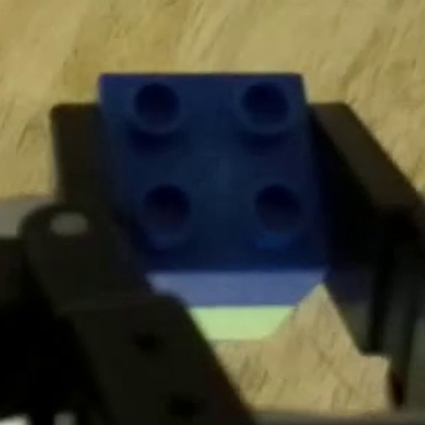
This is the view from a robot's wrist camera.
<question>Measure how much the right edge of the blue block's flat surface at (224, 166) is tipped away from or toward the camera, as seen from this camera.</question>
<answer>14 degrees away from the camera</answer>
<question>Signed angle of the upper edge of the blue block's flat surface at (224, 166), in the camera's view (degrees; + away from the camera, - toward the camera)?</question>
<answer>17</answer>
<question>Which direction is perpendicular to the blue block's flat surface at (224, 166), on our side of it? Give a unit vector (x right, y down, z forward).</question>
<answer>[0.22, -0.25, -0.94]</answer>
